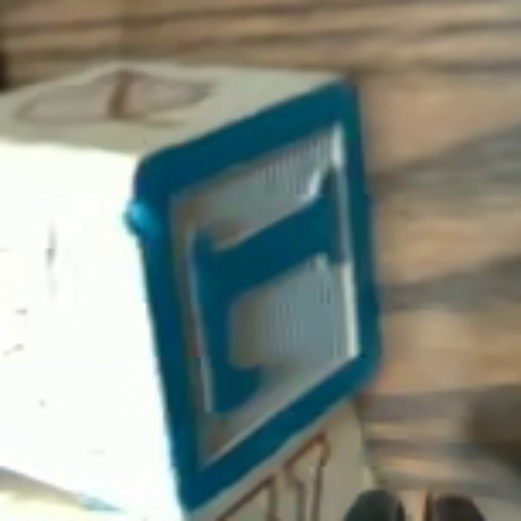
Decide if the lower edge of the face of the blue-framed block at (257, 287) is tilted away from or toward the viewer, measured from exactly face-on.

Away.

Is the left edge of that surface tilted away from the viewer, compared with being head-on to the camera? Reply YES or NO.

NO

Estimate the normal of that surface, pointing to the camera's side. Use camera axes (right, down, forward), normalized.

[0.72, 0.20, -0.67]

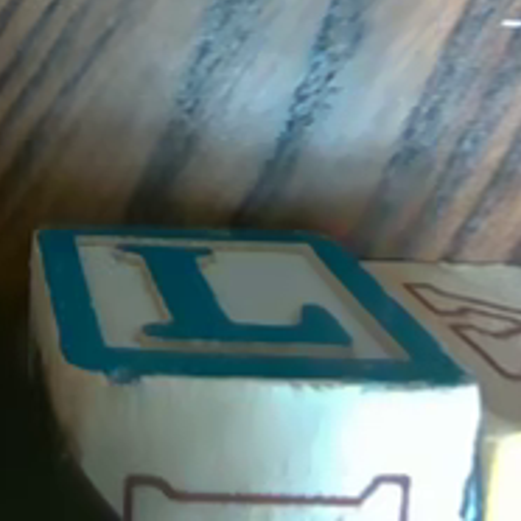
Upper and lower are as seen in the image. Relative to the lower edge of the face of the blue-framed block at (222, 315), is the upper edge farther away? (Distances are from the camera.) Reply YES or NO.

YES

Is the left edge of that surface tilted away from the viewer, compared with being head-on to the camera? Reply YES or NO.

NO

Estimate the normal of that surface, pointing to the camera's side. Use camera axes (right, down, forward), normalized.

[0.14, -0.89, -0.44]

